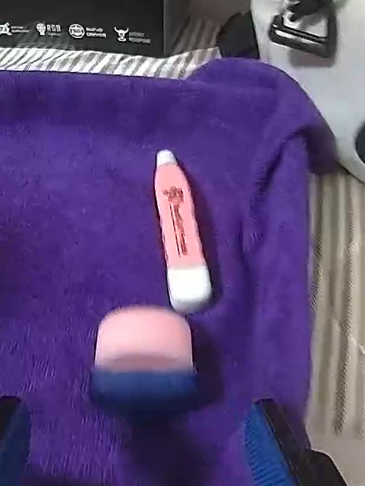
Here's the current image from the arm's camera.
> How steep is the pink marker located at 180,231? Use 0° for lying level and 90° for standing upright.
1°
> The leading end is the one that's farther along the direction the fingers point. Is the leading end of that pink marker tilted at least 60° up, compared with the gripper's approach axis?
no
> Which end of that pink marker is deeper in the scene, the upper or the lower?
the upper end
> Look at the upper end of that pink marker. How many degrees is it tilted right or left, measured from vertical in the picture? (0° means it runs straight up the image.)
left by 10°
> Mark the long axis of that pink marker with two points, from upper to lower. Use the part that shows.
164,149 and 194,313
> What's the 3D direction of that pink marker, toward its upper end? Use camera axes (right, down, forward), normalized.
(-0.14, -0.77, 0.63)
